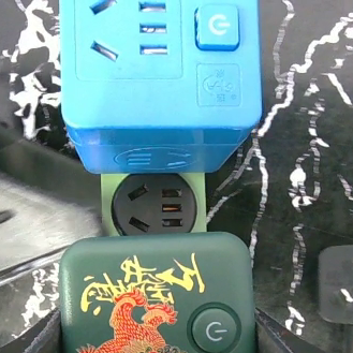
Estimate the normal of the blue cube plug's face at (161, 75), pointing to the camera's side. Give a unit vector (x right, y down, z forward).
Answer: x=0.03, y=-0.15, z=-0.99
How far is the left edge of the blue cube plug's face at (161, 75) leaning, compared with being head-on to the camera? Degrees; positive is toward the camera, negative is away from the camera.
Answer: 0
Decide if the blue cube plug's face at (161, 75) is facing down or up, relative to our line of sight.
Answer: up
